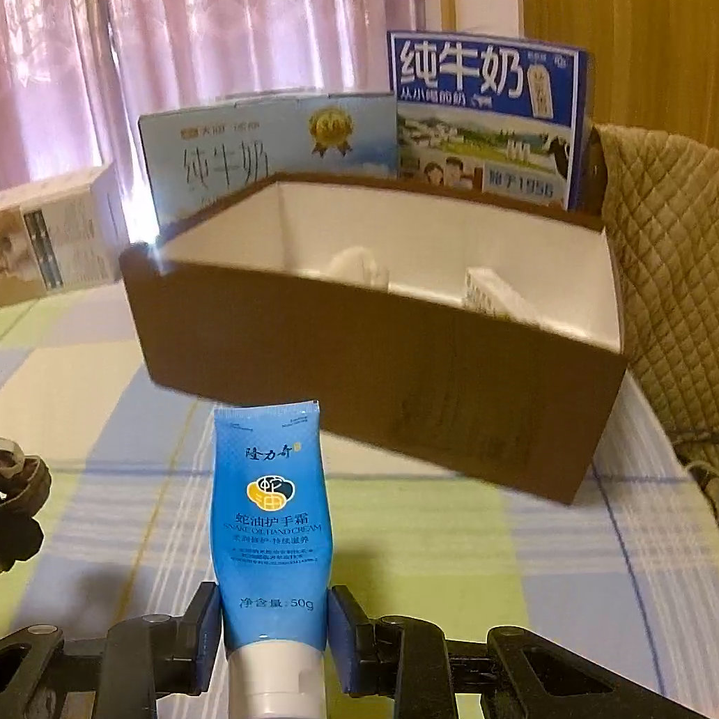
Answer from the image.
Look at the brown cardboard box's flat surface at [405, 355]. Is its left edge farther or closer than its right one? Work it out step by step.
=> Normal (right, down, forward): [-0.38, 0.53, -0.76]
Result: farther
